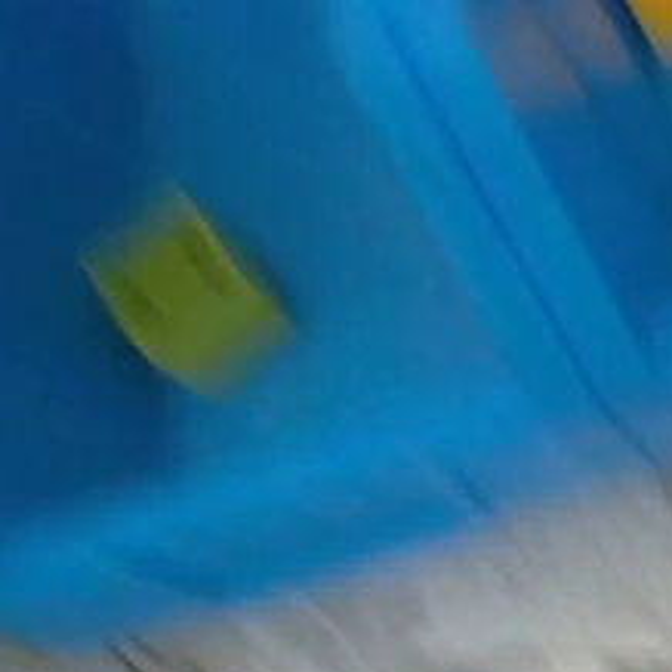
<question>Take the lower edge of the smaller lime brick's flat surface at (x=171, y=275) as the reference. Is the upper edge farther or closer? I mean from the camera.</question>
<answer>farther</answer>
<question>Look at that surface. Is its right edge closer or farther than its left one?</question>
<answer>closer</answer>
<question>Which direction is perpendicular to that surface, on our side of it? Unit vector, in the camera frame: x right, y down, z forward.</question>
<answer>[-0.48, -0.47, -0.74]</answer>
